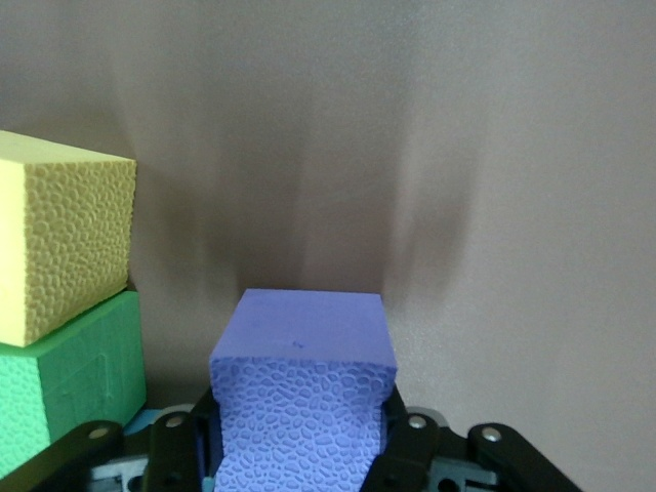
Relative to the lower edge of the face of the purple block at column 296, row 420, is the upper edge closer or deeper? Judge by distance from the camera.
Closer

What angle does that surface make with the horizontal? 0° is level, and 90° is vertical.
6 deg

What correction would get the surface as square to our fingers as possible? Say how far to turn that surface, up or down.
Turn it 10 deg up

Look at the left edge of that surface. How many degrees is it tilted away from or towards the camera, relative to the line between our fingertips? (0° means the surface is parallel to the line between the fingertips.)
2 deg towards the camera

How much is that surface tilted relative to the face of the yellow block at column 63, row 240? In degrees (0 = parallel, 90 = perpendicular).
84 deg

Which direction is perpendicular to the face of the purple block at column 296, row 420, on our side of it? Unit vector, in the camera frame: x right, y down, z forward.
[0.02, 0.24, -0.97]

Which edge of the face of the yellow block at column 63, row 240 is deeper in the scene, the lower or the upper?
The lower edge

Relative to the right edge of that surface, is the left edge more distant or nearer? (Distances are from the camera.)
Nearer

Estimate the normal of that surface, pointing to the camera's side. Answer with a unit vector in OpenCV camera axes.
[0.98, 0.22, -0.03]

